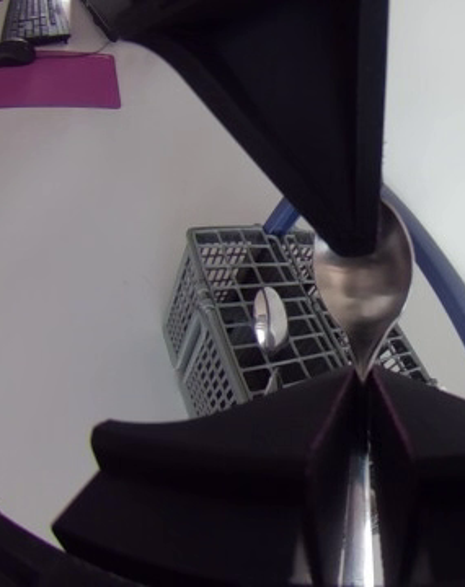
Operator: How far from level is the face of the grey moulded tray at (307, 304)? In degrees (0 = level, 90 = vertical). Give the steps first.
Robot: Normal (right, down, forward): (0.28, -0.60, -0.75)
Up: (0.33, -0.59, -0.73)
Result: 3 degrees
